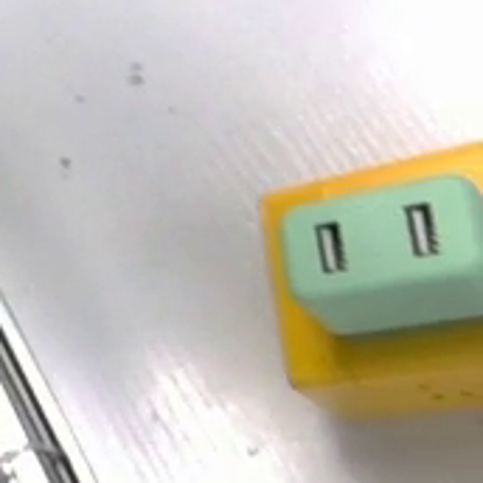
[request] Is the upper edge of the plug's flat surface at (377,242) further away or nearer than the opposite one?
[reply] Further away.
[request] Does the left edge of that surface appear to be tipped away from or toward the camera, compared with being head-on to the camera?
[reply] Away from the camera.
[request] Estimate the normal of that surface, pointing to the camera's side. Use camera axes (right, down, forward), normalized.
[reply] [-0.29, -0.24, -0.93]
